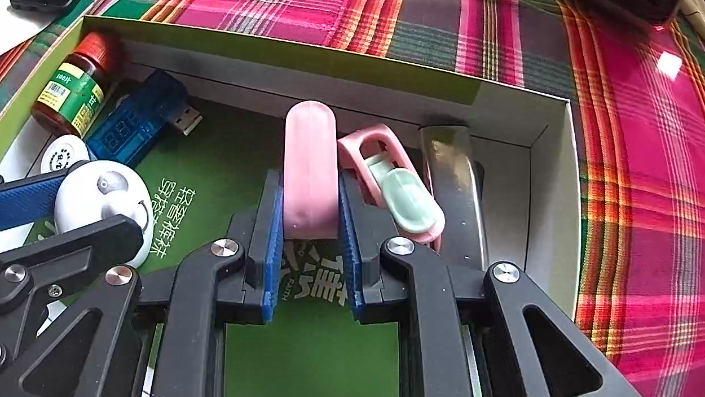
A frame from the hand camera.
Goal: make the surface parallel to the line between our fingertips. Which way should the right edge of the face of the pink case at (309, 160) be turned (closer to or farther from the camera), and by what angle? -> Turn it 2 degrees farther from the camera.
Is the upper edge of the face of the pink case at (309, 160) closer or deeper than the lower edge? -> Deeper.
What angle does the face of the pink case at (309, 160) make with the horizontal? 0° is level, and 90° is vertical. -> 8 degrees.
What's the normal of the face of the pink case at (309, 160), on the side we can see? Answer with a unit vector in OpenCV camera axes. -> x=0.08, y=-0.24, z=-0.97
